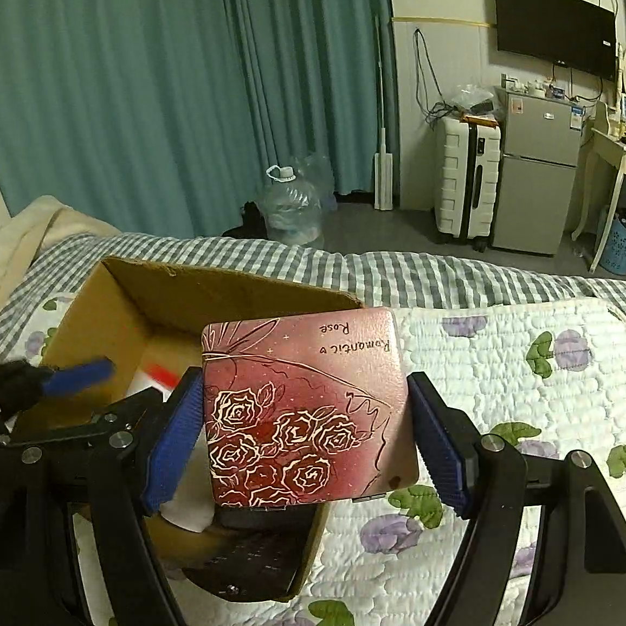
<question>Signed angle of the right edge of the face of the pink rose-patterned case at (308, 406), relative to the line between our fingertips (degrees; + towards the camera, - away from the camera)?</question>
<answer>2</answer>
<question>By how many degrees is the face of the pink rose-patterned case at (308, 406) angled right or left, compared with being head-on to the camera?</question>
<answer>2° left.</answer>
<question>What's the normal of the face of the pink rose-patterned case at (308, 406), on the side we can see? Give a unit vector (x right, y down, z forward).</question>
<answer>[-0.02, -0.31, -0.95]</answer>
